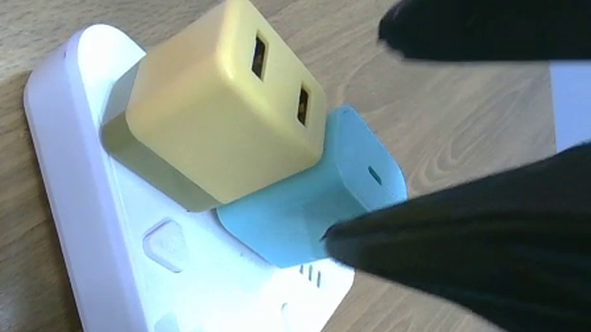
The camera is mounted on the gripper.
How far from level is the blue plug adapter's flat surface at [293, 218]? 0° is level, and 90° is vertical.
79 degrees
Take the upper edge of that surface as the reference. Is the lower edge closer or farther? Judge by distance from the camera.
Farther
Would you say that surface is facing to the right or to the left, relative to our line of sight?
Left
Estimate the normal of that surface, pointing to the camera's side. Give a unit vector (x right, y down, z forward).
(-0.11, 0.74, -0.66)
